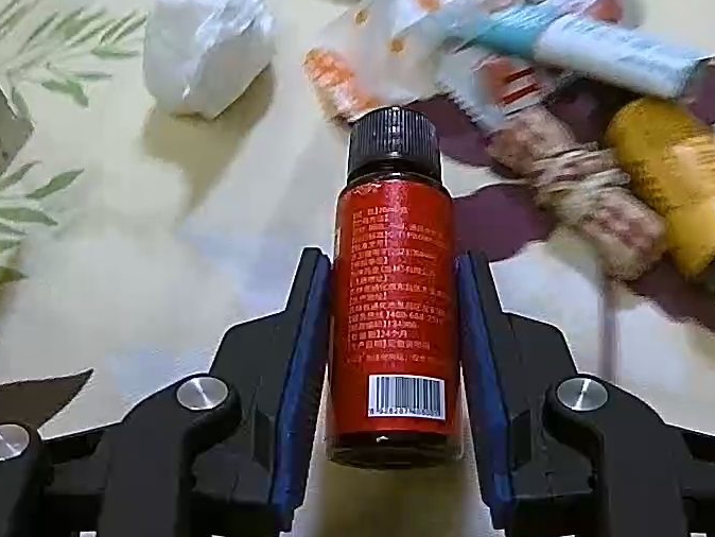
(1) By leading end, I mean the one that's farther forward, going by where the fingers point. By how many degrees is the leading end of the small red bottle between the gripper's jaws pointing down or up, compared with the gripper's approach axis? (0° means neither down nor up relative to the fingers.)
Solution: 31° up
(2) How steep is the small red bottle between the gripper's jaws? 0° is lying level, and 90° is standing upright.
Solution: 1°
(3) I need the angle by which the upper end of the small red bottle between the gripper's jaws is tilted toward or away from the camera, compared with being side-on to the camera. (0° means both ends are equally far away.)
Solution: 32° away
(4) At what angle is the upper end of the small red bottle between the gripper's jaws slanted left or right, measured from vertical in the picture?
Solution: 2° right
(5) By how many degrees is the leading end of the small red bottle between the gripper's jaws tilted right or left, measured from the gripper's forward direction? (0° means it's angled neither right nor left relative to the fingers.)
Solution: 1° right
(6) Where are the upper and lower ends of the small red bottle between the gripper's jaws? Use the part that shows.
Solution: (398, 106) and (388, 468)
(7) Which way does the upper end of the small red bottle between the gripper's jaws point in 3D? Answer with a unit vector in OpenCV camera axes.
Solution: x=0.06, y=-0.86, z=0.51
